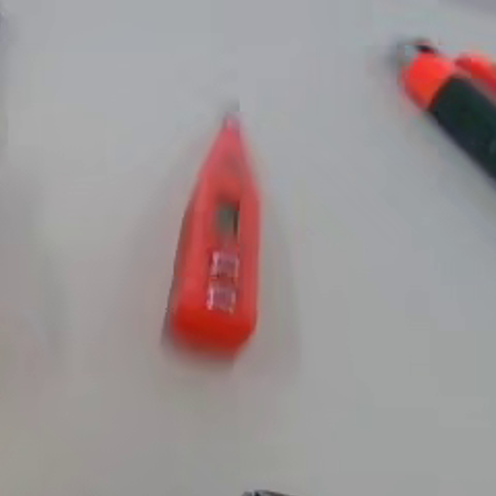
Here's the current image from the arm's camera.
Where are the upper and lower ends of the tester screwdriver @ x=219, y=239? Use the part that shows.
x=228, y=114 and x=210, y=356
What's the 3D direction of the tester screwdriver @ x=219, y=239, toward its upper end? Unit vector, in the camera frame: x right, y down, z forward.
[-0.01, -0.55, 0.83]
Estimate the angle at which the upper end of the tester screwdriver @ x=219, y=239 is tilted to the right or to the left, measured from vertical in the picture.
to the right by 4°
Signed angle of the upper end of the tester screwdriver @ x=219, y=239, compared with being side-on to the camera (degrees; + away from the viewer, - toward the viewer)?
58
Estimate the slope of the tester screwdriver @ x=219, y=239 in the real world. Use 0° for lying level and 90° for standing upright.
0°
